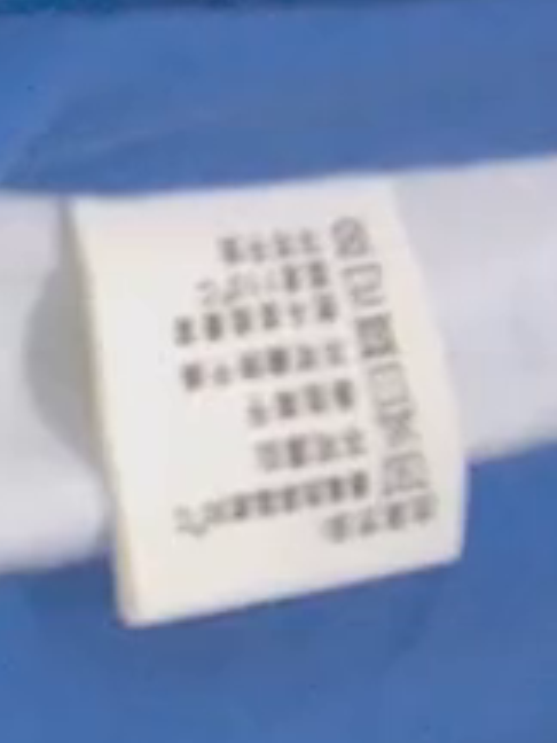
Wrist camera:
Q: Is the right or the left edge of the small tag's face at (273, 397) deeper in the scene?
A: right
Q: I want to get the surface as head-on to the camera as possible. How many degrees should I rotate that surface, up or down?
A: turn it down by 7°
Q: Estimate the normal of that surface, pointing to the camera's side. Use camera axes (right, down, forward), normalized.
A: (0.69, -0.10, -0.72)
